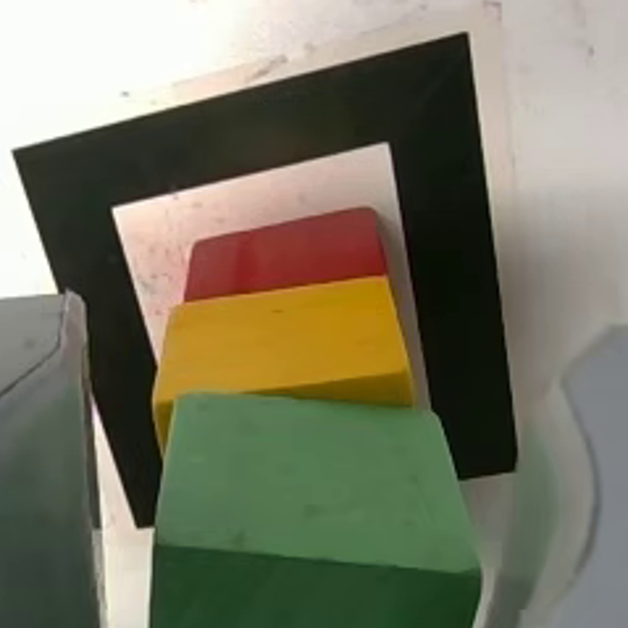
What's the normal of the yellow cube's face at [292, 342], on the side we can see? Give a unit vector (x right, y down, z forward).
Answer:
x=-0.11, y=-0.90, z=-0.43
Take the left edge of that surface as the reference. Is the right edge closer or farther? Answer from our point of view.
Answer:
closer
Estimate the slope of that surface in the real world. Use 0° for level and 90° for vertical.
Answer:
90°
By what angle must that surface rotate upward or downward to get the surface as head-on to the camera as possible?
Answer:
turn it down by 63°
